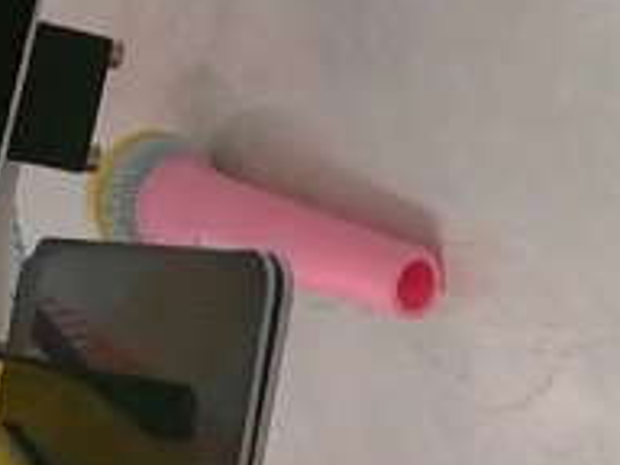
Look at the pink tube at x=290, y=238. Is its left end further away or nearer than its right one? further away
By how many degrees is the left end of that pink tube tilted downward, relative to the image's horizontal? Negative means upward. -21
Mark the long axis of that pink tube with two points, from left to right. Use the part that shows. x=143, y=181 and x=439, y=296
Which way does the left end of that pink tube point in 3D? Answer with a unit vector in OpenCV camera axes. x=-0.63, y=-0.24, z=0.74
